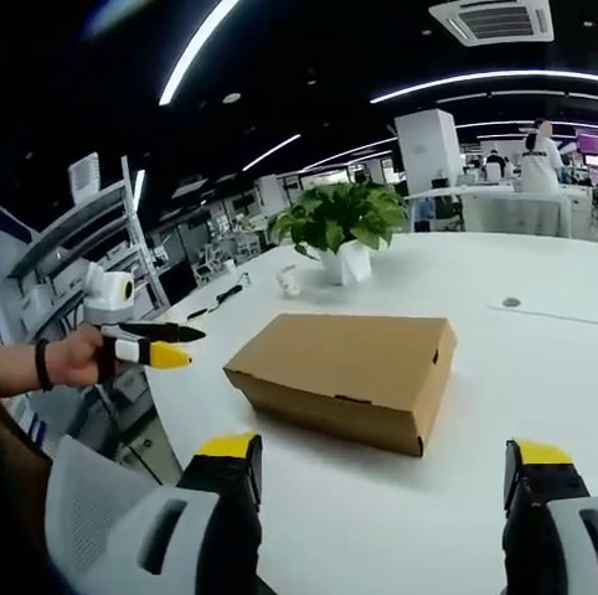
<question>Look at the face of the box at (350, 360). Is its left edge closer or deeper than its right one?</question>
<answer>Deeper</answer>
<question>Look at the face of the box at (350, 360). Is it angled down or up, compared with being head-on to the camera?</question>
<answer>Up</answer>
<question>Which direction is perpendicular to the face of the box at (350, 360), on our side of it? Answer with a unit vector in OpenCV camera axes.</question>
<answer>[-0.33, -0.88, -0.33]</answer>
